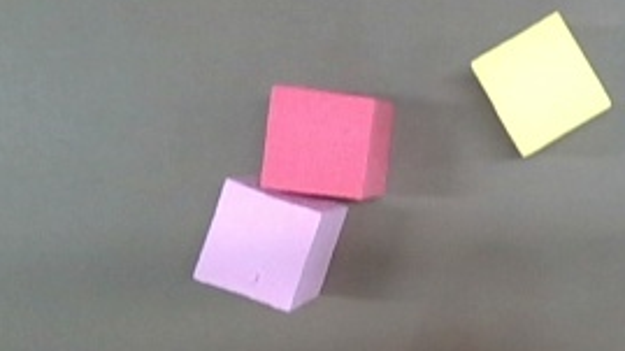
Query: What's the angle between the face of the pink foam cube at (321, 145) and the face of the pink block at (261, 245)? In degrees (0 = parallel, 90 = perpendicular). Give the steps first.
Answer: Normal (right, down, forward): (-0.31, 0.05, -0.95)
Other normal: (-0.30, 0.05, -0.95)
Result: 0 degrees
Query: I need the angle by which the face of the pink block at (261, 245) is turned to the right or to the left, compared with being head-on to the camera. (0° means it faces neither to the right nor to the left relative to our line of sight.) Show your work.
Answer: Normal (right, down, forward): (-0.30, 0.05, -0.95)
Result: left by 20 degrees
